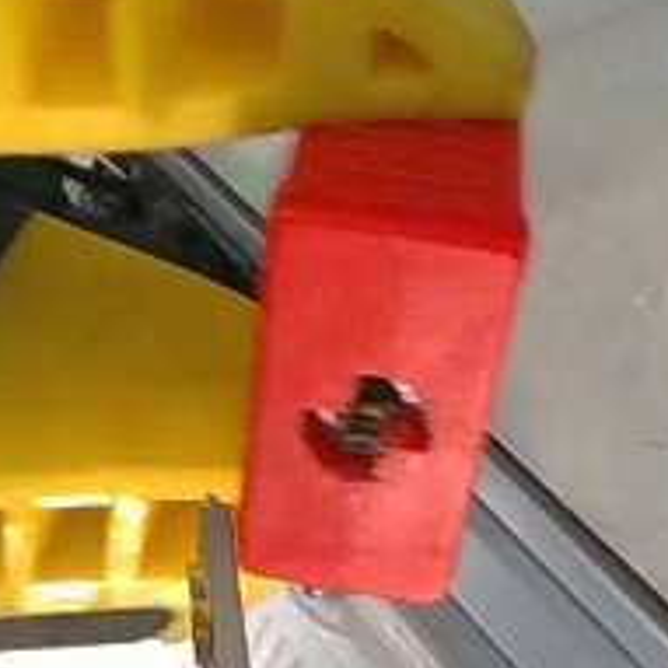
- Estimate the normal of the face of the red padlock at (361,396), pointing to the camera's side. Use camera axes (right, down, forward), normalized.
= x=-0.10, y=0.52, z=-0.85
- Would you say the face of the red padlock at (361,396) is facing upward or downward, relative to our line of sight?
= Down
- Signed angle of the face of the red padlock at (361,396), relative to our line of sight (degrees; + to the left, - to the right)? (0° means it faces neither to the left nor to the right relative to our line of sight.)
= 6
